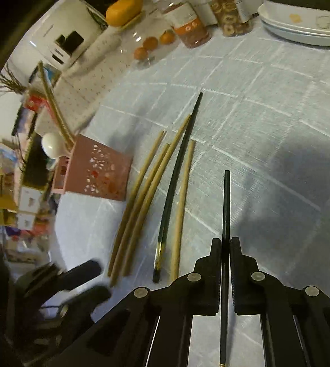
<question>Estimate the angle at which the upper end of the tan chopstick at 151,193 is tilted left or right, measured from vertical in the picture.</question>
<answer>Right by 23°</answer>
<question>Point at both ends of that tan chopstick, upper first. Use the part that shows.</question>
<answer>190,115 and 123,275</answer>
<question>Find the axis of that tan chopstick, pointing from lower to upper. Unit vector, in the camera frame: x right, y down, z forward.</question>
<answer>[0.41, -0.91, -0.07]</answer>
